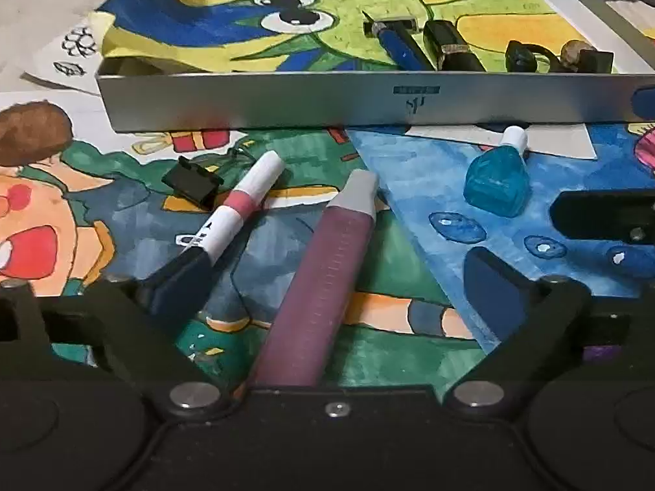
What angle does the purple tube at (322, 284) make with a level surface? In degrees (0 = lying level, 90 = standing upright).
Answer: 2 degrees
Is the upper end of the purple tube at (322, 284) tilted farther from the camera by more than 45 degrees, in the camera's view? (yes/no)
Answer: no
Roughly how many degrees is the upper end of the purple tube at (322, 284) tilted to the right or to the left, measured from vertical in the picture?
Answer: right by 22 degrees
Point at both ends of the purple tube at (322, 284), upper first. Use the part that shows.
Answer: (367, 170) and (276, 397)
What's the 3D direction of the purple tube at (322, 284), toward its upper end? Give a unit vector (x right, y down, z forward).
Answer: (0.30, -0.72, 0.63)
